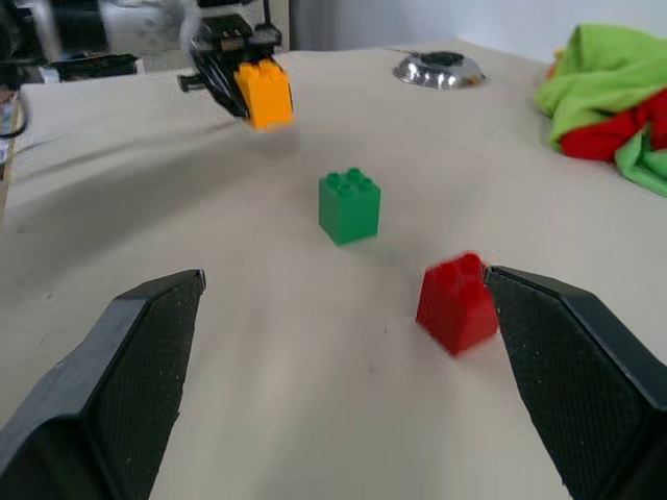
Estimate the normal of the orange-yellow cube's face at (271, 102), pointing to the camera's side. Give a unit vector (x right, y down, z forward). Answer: [0.46, 0.59, -0.66]
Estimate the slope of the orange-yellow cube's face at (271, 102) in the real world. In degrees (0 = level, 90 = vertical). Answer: 86 deg.
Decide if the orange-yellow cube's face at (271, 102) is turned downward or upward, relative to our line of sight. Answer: Downward.
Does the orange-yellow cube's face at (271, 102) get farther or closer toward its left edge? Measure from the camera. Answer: Closer.
